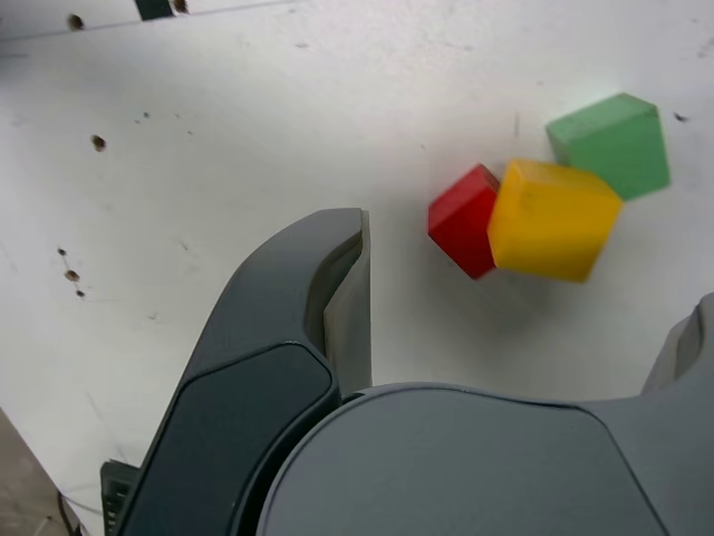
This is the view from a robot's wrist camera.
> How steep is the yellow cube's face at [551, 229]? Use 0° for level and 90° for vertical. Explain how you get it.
Normal (right, down, forward): [-0.17, 0.49, -0.85]
Up: [-0.14, 0.48, -0.86]
Result: 2°
